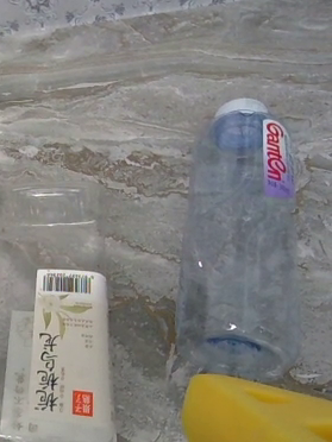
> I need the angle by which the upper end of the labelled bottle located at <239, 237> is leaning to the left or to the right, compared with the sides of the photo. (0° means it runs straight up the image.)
right by 3 deg
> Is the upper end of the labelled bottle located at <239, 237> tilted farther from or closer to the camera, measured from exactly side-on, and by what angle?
farther by 38 deg
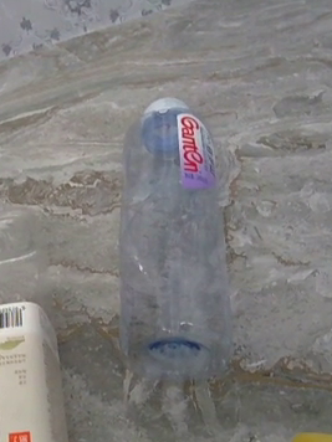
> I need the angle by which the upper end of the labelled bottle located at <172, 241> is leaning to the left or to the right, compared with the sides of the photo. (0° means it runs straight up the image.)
left by 3 deg
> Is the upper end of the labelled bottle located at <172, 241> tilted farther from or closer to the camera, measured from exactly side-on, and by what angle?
farther by 38 deg
